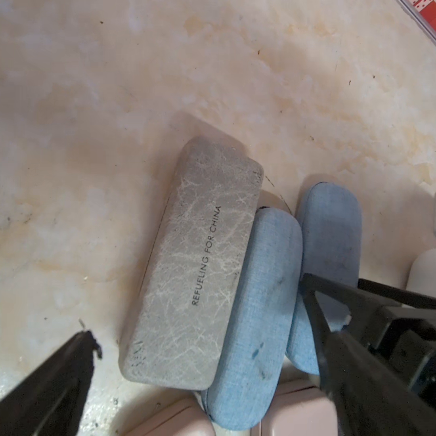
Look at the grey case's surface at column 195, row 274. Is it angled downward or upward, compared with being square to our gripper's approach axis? upward
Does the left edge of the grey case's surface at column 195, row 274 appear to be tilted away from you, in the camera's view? no
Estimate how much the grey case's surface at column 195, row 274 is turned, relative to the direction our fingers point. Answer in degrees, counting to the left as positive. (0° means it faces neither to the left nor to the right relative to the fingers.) -28
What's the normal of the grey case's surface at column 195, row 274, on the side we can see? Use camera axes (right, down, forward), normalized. [0.45, -0.02, -0.89]
